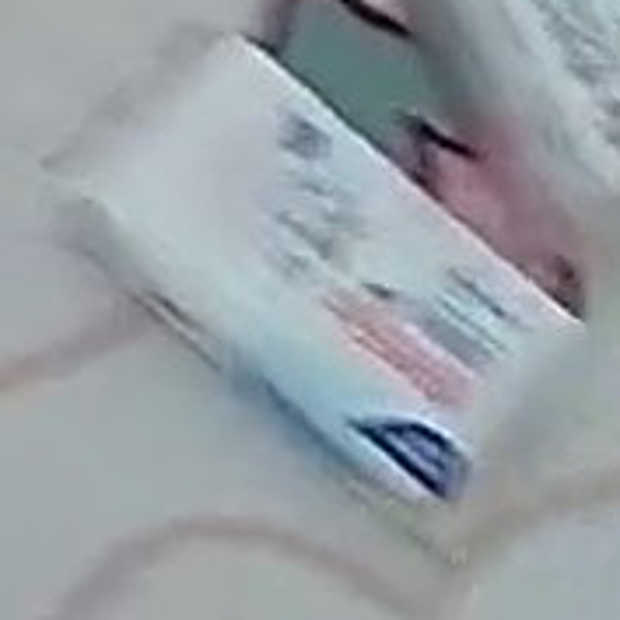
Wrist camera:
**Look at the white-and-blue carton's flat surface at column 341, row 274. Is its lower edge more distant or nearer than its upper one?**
nearer

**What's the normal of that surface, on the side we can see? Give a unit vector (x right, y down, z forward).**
x=0.23, y=-0.38, z=-0.90

